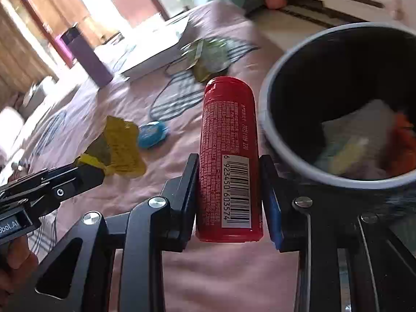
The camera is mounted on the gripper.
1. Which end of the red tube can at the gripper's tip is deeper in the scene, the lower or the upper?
the upper end
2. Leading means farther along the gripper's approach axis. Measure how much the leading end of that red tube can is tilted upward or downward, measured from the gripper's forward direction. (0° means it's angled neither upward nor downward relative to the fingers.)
upward by 42 deg
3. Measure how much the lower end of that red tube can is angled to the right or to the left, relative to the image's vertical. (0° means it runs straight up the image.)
to the right by 1 deg
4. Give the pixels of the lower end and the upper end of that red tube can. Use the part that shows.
x=229, y=243 and x=227, y=75
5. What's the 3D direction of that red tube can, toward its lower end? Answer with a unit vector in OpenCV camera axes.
x=-0.03, y=0.94, z=-0.34
